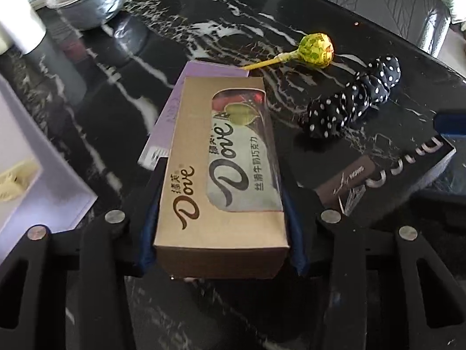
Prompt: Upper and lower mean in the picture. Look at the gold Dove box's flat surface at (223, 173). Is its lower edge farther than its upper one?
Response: Nope.

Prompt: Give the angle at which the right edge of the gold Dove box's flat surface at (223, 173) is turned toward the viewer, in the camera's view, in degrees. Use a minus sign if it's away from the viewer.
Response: -2

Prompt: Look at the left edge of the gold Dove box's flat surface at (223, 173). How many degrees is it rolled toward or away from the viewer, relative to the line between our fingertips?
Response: 0°.

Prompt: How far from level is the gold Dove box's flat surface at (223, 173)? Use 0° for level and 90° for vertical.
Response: 18°.

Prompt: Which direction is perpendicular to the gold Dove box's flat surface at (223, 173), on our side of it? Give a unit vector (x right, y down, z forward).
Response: [0.06, -0.55, -0.83]

